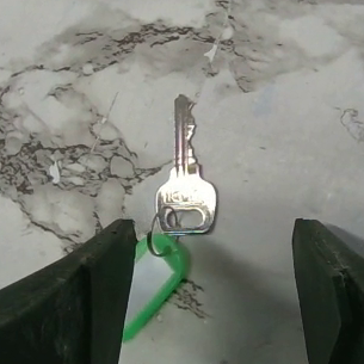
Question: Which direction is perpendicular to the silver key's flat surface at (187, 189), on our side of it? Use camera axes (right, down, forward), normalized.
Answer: [-0.51, -0.11, -0.86]

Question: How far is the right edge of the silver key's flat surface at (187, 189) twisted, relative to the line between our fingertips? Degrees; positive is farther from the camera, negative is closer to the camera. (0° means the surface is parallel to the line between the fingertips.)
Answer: -25

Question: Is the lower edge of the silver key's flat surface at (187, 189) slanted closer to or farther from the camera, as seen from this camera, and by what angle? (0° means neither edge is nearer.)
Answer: 6° closer to the camera

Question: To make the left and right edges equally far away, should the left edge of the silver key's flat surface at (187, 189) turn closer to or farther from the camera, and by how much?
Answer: turn it 30° closer to the camera

